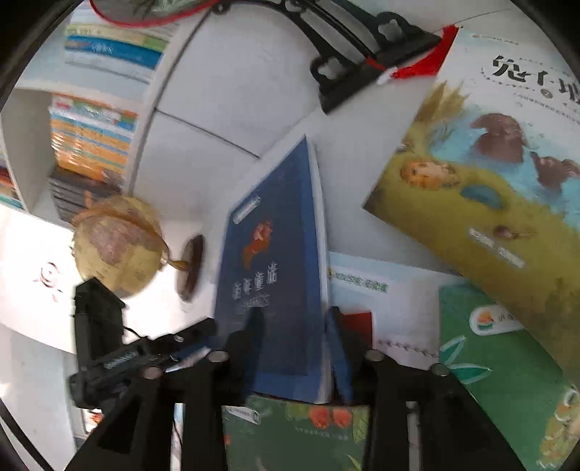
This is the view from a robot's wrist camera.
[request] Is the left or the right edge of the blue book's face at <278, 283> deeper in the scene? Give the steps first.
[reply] Normal (right, down, forward): (-0.74, -0.37, -0.57)
Result: The left edge
